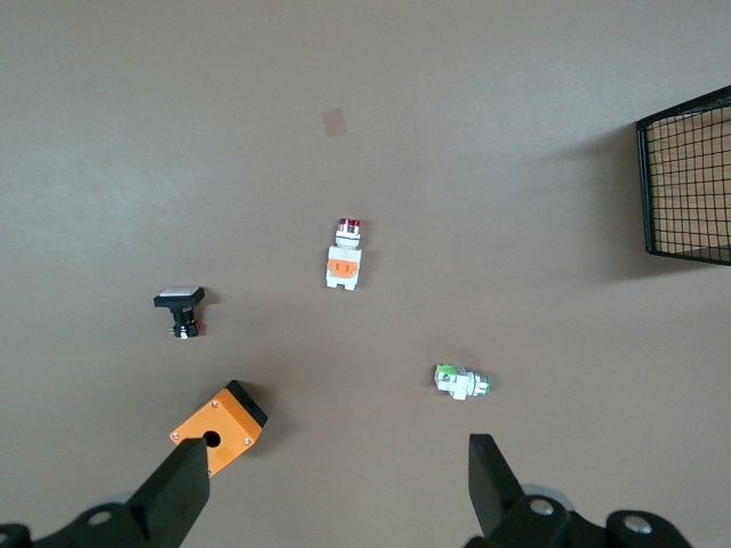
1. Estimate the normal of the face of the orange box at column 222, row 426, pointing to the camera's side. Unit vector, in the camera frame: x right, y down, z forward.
(-0.05, 0.13, -0.99)
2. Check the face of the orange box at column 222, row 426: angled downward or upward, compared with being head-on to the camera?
Down.
